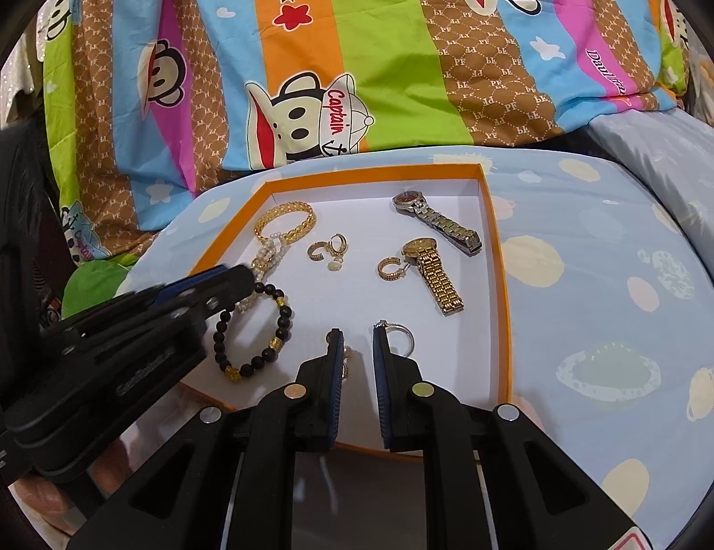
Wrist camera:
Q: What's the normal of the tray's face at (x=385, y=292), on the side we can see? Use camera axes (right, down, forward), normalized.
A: (-0.25, -0.66, -0.70)
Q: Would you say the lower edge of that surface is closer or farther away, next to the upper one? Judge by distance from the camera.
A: Closer.
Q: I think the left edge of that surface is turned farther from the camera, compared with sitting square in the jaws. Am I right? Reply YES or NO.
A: YES
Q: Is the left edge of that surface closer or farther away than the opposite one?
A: Farther away.
